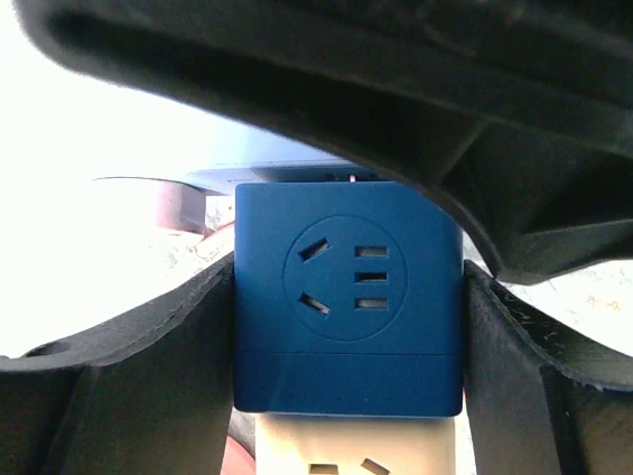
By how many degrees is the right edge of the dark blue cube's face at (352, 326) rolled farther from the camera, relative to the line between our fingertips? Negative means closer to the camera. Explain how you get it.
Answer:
Normal (right, down, forward): [-0.19, -0.11, -0.98]
Line between the fingertips: [0.99, 0.01, -0.12]
Result: -4
